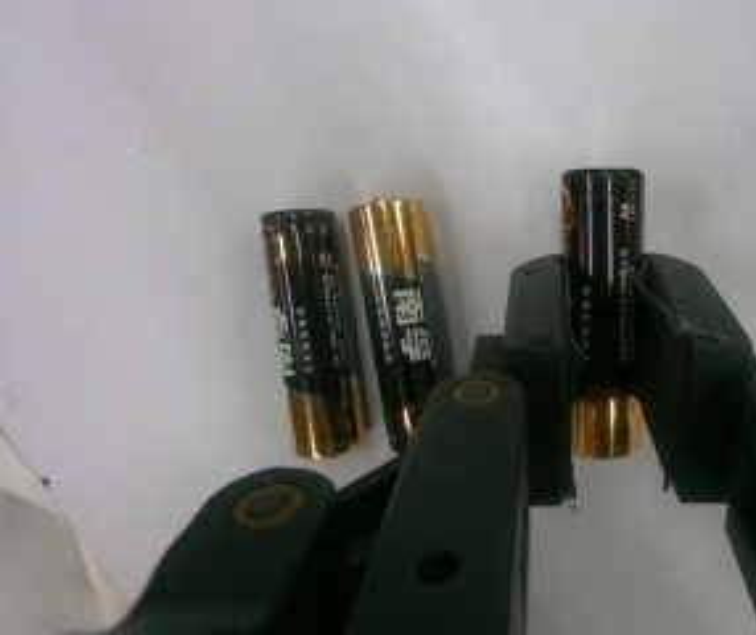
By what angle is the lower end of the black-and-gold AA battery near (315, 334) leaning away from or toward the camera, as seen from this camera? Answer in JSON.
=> {"direction": "away", "degrees": 6}
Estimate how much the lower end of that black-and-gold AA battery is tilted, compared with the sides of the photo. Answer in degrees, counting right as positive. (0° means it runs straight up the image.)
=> 8
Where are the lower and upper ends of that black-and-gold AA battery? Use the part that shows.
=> (333, 456) and (297, 211)
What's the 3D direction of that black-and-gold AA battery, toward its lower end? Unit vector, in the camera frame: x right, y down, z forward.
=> x=0.13, y=0.99, z=0.09
